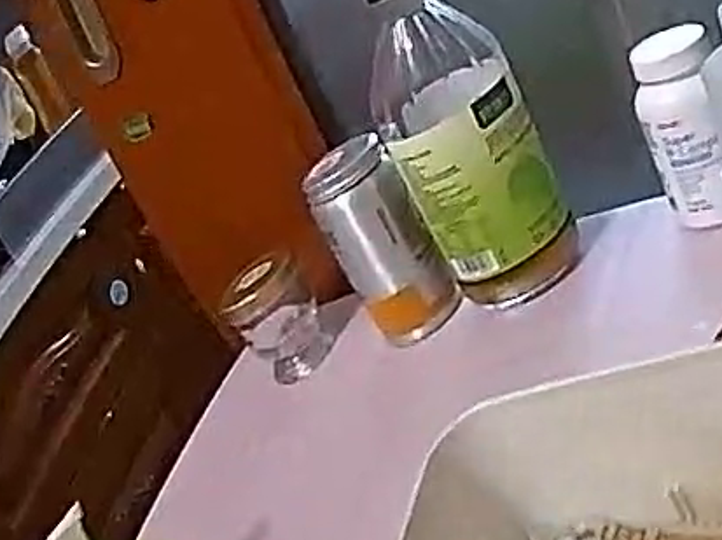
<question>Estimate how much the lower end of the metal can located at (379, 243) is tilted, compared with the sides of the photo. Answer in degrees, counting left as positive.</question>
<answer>-28</answer>
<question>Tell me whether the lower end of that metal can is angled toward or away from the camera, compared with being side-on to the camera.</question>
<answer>Away from the camera.</answer>
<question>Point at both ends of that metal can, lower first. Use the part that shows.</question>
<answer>(430, 334) and (332, 150)</answer>
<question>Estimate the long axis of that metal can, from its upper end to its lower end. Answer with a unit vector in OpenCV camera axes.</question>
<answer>x=0.51, y=0.80, z=0.30</answer>
